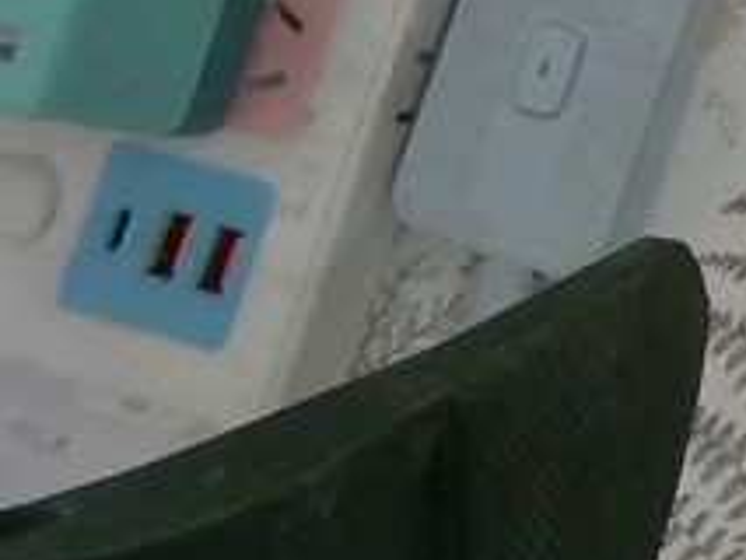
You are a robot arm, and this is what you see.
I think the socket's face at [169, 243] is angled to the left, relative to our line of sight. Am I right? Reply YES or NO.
YES
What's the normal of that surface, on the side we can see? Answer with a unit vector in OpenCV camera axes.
(-0.44, 0.03, -0.90)
